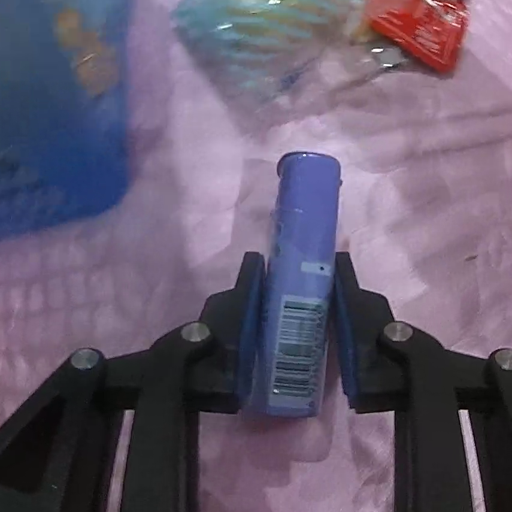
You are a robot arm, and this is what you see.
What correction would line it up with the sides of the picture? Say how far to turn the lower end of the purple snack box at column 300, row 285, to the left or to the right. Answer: Turn it right by 6 degrees.
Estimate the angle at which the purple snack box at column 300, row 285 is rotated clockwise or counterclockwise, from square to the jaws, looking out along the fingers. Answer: CW by 8 degrees.
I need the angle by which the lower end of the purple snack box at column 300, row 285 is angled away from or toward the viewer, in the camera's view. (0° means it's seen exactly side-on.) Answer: Toward by 4 degrees.
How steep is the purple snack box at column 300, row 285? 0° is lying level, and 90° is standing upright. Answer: 5 degrees.
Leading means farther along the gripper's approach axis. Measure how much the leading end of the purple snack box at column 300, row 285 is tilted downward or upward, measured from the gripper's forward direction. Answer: Up by 53 degrees.
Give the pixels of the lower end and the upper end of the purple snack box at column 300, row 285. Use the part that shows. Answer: column 284, row 416 and column 314, row 152
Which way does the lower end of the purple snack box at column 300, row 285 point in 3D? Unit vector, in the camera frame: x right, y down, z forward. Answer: (-0.14, 0.98, -0.13)
